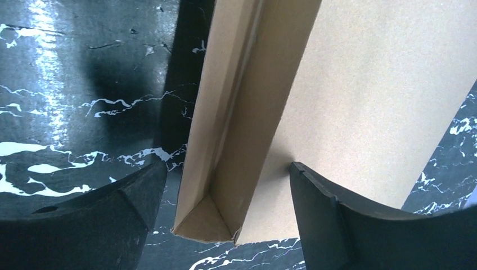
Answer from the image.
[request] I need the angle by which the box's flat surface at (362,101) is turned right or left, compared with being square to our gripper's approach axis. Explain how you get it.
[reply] Normal (right, down, forward): (0.38, 0.38, -0.84)
Fingers: (-0.01, -0.76, 0.65)
Result: right by 24 degrees
